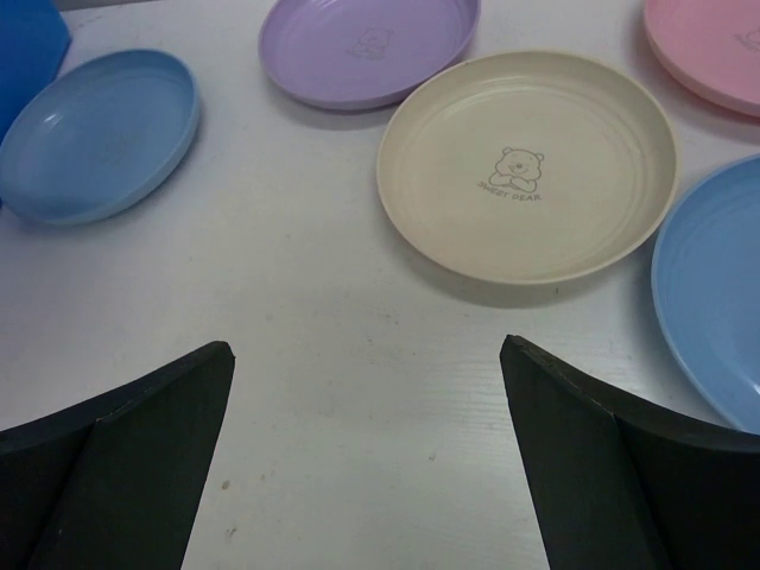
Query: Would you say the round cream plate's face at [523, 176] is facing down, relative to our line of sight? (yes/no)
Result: no
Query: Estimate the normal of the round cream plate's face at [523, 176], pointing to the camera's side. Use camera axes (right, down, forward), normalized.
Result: x=-0.19, y=-0.41, z=-0.89
